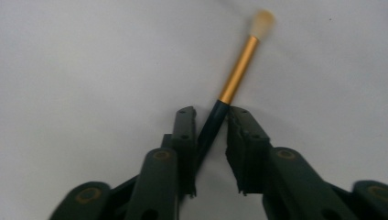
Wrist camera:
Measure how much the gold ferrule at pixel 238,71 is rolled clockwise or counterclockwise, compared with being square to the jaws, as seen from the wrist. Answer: 26° clockwise
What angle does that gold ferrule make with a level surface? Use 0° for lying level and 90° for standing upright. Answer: 1°
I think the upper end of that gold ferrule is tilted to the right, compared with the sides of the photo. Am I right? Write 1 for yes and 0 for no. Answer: 1
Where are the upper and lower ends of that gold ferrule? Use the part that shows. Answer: 255,37 and 223,101
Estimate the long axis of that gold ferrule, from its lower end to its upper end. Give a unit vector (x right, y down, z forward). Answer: (0.44, -0.89, -0.11)
